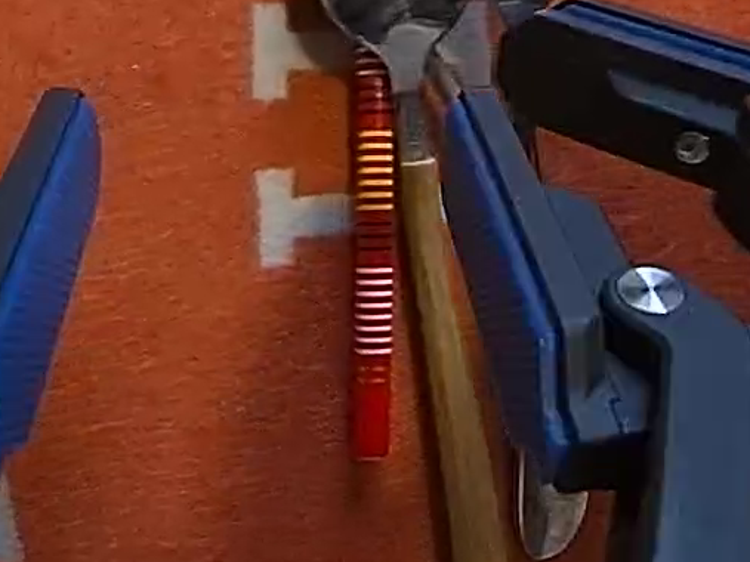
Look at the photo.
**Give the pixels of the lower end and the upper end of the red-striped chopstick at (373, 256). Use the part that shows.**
(369, 459) and (373, 52)

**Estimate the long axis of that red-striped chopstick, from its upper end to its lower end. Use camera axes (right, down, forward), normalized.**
[0.00, 1.00, 0.07]

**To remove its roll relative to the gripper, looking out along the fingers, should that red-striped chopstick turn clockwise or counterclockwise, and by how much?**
turn it 1° counterclockwise

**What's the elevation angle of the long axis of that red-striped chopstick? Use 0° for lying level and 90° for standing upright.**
0°

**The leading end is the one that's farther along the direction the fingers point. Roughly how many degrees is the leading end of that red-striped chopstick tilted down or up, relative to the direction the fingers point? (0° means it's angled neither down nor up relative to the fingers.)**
54° up

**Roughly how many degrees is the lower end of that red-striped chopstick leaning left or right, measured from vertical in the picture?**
1° left

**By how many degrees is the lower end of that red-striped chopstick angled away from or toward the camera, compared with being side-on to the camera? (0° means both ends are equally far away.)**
3° away from the camera

